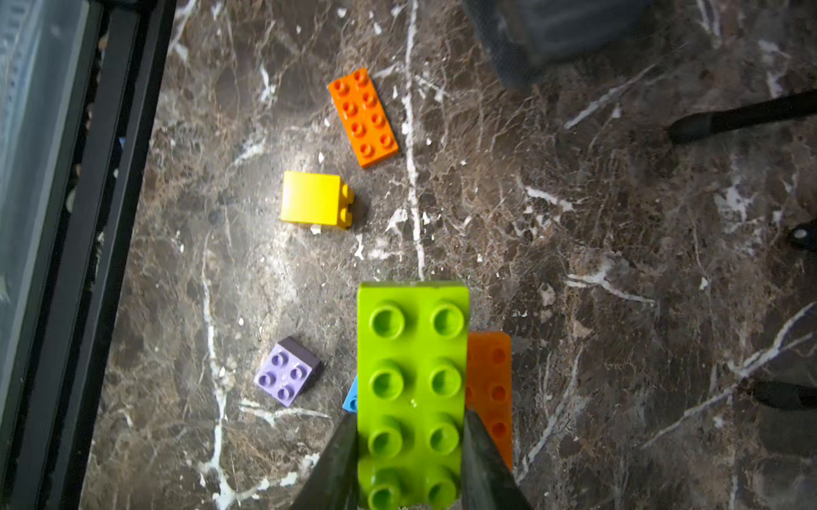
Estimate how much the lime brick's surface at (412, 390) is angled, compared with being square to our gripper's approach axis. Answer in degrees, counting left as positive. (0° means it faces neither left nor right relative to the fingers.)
-7
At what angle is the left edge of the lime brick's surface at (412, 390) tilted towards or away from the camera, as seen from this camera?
8 degrees towards the camera
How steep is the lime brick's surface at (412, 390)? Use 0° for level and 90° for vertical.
7 degrees
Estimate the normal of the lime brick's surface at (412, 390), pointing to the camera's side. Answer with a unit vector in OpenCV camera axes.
(0.11, 0.04, -0.99)
